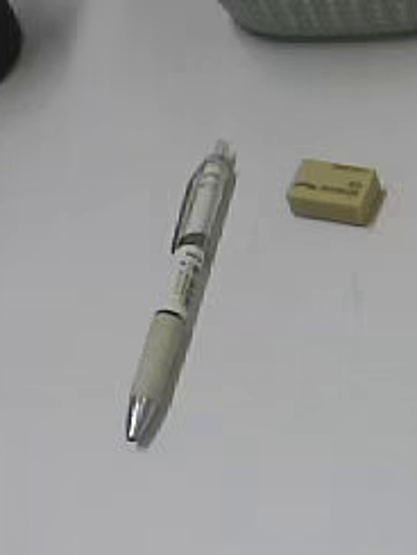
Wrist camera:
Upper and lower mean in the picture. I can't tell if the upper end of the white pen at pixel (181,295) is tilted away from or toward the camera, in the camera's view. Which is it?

away from the camera

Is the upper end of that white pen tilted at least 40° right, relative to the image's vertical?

no

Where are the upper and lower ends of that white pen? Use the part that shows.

(225,142) and (137,443)

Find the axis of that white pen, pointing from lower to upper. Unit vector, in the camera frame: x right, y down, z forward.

(0.23, -0.75, 0.62)

